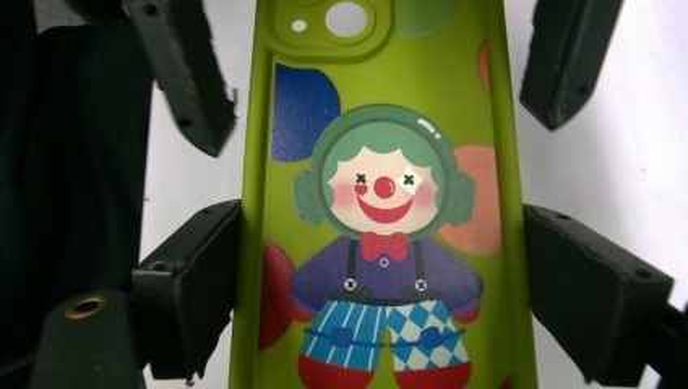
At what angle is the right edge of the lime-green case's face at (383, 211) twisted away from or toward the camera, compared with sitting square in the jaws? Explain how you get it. Normal (right, down, forward): (0.00, -0.22, -0.98)
Line between the fingertips: (1.00, 0.01, 0.01)
Result: 1° toward the camera.
